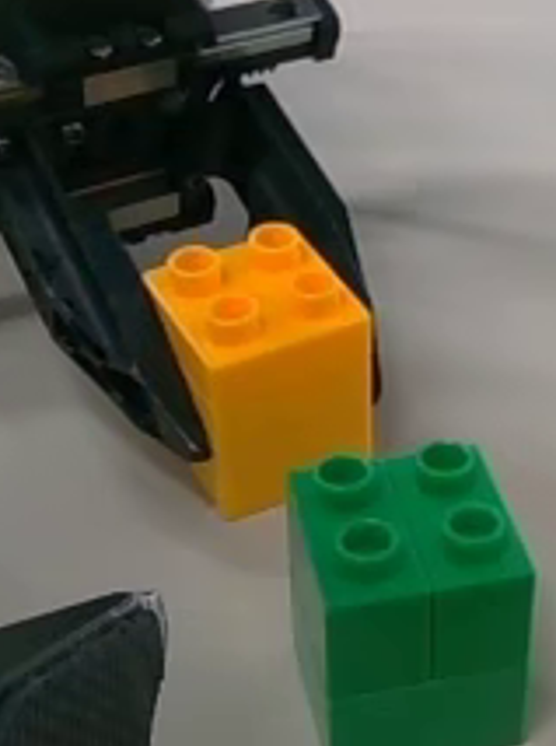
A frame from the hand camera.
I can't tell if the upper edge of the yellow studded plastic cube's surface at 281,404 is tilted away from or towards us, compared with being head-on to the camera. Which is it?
Towards us.
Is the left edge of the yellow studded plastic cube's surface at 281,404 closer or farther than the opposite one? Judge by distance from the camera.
Closer.
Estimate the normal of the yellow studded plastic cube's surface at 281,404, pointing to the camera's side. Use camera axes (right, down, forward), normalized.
[0.34, 0.54, -0.77]
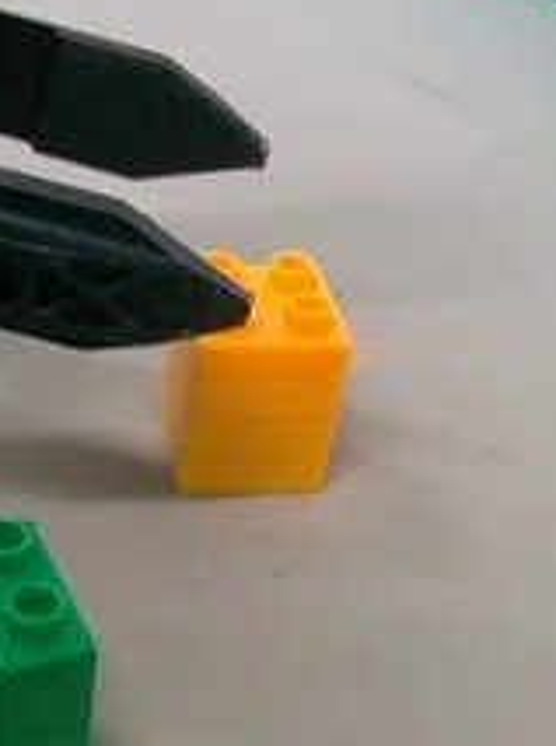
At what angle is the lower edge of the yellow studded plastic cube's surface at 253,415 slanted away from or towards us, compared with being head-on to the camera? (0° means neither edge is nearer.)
37° away from us.
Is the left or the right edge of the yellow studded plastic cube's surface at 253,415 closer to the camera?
The left edge.
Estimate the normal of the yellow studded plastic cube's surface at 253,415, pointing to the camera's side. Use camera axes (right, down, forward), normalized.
[0.19, 0.56, -0.80]
